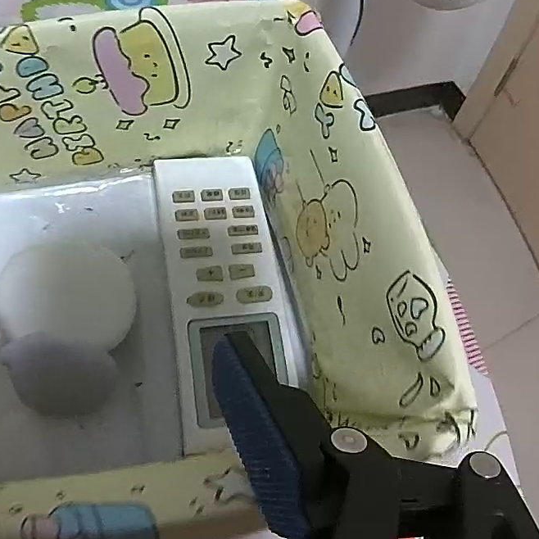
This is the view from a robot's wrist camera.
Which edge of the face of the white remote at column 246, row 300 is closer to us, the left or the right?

left

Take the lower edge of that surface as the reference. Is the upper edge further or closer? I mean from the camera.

further

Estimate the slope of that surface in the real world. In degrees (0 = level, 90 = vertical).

3°

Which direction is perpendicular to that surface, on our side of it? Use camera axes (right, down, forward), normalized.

x=0.26, y=-0.40, z=-0.88

